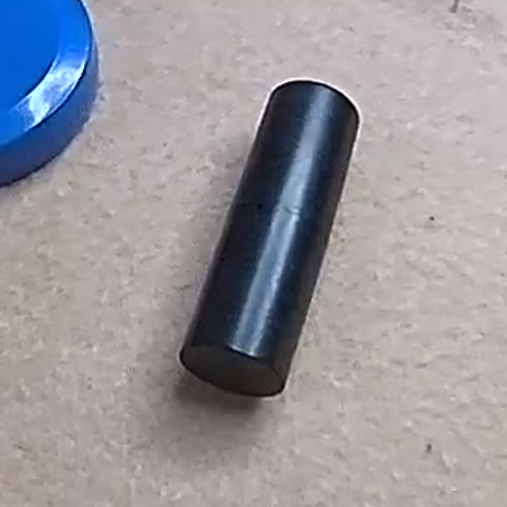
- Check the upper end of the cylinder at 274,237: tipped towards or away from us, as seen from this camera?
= Away from us
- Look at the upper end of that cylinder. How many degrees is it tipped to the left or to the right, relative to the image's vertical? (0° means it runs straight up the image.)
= 15 degrees to the right
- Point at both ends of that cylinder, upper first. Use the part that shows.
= 315,80 and 230,394
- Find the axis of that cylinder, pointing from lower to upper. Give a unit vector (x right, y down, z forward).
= (0.25, -0.85, 0.46)
